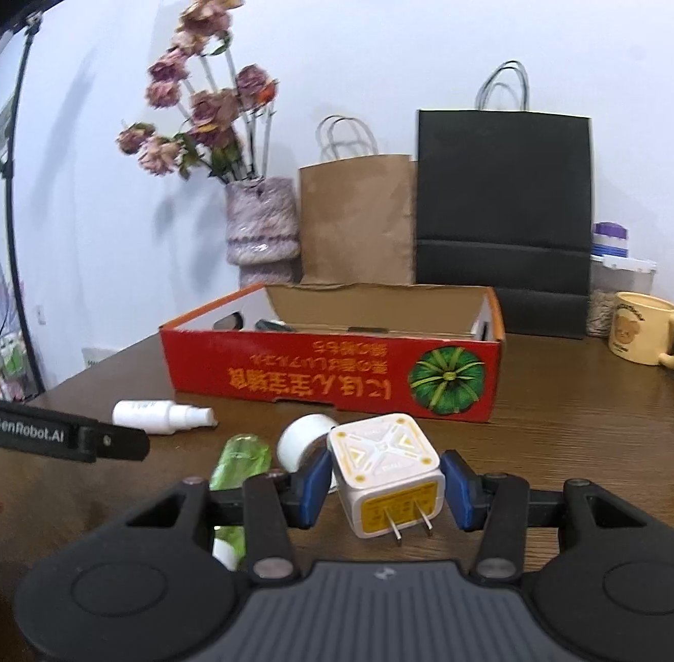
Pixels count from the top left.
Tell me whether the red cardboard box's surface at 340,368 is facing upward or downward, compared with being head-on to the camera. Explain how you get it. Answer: Normal (right, down, forward): [-0.32, 0.35, -0.88]
Result: downward
